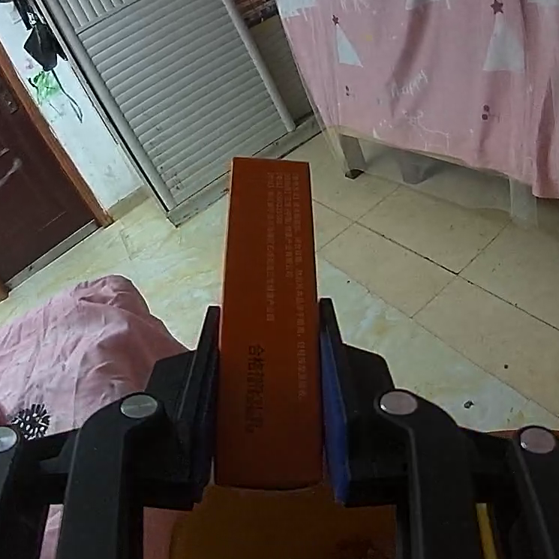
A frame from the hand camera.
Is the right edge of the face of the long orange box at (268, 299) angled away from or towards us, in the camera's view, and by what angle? away from us by 5°
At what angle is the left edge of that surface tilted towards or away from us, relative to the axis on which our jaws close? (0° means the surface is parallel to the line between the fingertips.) towards us by 4°
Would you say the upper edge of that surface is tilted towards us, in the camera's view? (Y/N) N
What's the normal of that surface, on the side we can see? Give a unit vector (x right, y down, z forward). (0.10, -0.47, -0.88)
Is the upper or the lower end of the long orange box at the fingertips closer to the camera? the lower end
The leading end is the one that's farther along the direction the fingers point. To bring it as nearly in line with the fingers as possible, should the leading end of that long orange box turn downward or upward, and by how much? turn it downward by 38°
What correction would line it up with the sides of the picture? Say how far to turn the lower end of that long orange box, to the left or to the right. turn it to the left by 1°
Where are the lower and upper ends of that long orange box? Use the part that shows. (272, 486) and (266, 157)
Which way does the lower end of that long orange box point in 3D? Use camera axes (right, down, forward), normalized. (0.03, 0.88, -0.47)
